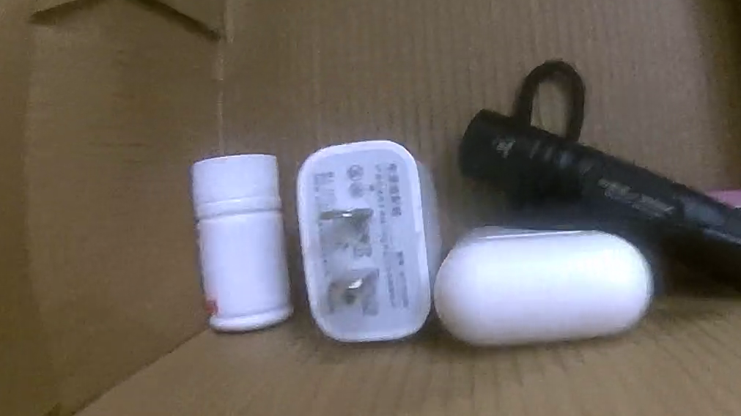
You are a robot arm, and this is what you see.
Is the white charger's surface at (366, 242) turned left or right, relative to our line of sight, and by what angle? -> 17° left
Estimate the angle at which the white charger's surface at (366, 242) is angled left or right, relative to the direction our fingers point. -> 0°
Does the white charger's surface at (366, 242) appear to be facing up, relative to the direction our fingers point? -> yes
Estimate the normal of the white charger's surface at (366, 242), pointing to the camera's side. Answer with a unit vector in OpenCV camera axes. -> [-0.28, -0.05, -0.96]
